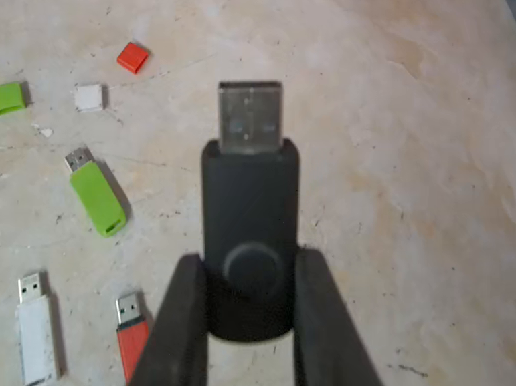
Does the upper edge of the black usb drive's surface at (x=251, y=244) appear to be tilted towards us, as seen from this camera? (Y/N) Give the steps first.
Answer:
Normal (right, down, forward): [0.06, 0.46, -0.88]
Result: Y
